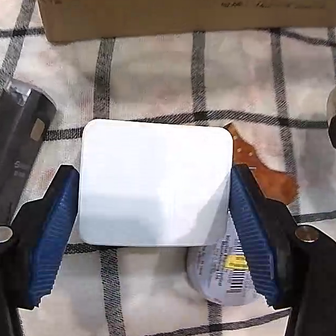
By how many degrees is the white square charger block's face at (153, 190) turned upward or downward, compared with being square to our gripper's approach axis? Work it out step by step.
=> Normal (right, down, forward): (0.20, 0.13, -0.97)
Fingers: (-0.05, -0.49, 0.87)
Result: 21 degrees upward.
